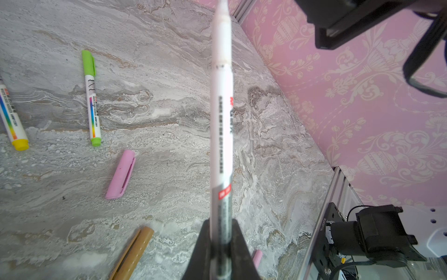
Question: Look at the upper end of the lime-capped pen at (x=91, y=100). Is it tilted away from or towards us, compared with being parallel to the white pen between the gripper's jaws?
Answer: away from us

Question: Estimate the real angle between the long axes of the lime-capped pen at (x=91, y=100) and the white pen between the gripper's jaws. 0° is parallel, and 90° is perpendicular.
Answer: 32°

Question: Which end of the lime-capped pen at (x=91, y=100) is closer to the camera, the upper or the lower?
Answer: the lower end

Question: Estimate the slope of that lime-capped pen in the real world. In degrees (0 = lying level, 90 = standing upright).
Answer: 1°

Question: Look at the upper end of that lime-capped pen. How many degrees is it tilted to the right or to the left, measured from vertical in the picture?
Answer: 5° to the left

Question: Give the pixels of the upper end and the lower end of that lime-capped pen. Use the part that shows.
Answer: (x=87, y=50) and (x=95, y=146)

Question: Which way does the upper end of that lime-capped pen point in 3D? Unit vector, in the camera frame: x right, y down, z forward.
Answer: (-0.34, -0.89, 0.30)

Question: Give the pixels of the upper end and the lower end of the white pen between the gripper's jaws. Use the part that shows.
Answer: (x=222, y=0) and (x=220, y=279)

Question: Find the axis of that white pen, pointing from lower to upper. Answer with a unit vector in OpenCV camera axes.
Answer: (0.01, -0.99, -0.12)

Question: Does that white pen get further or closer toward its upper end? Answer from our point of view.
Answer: closer

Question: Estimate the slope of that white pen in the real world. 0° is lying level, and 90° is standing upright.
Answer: 31°

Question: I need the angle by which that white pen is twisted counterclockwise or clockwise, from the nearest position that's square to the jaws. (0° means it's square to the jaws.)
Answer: 1° clockwise

